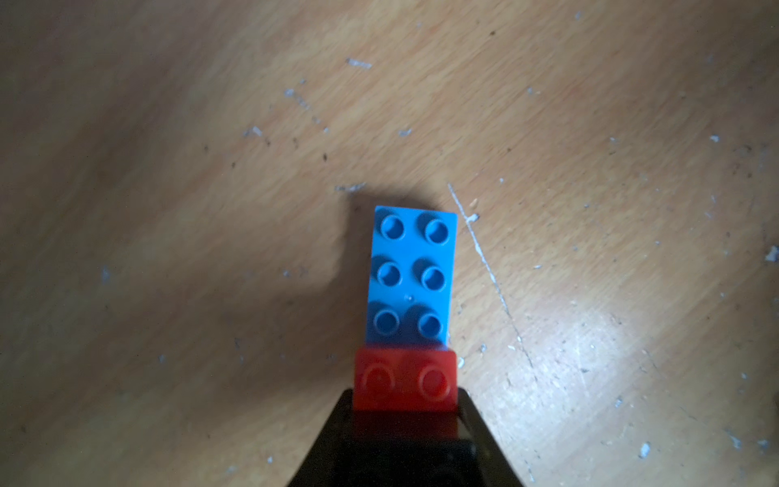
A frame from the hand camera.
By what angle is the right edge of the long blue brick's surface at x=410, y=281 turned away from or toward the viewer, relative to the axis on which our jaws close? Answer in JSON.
{"direction": "toward", "degrees": 1}
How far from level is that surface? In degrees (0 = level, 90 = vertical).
6°
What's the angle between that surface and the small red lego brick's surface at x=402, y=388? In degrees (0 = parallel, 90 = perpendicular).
2°
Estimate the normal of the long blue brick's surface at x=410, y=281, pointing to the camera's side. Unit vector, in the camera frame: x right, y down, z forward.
(-0.04, -0.07, -1.00)
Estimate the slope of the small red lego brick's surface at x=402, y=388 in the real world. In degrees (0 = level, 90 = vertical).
7°
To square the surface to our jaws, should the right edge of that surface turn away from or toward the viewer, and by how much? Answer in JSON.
{"turn": "toward", "degrees": 1}
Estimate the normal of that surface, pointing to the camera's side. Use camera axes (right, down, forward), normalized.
(-0.01, -0.10, -0.99)
